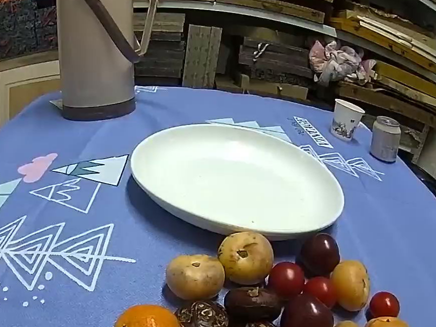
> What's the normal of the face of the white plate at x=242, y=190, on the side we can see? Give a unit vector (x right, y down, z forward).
(0.13, -0.89, -0.44)
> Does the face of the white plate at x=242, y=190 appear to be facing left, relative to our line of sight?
No.
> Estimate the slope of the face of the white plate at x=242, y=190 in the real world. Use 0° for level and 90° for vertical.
1°.
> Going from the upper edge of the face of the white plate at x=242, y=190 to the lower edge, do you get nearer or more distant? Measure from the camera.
Nearer.
